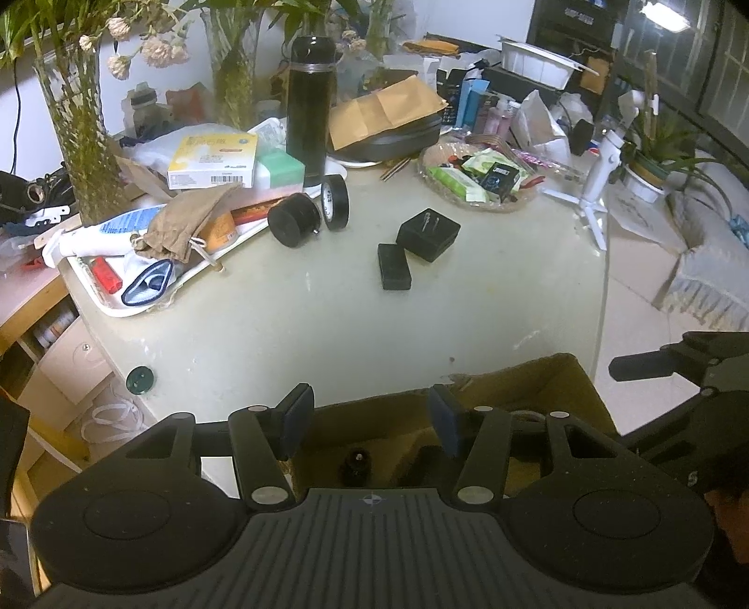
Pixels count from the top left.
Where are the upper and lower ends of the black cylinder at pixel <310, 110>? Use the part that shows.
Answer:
<312, 36> and <309, 187>
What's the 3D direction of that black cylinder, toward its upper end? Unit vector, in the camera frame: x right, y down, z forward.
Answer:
x=0.10, y=-0.69, z=-0.72
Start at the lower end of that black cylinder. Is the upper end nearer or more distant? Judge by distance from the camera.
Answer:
Nearer
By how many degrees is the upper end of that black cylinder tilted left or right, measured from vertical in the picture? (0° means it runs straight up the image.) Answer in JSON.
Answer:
{"direction": "right", "degrees": 1}
